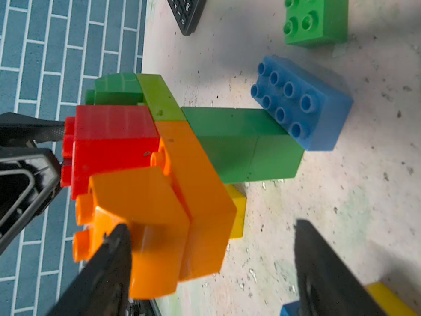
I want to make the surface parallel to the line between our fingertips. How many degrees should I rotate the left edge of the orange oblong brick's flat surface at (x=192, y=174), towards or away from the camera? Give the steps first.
Normal (right, down, forward): x=0.20, y=-0.80, z=-0.57
Line between the fingertips: x=1.00, y=0.01, z=0.02
Result: turn it 11° away from the camera
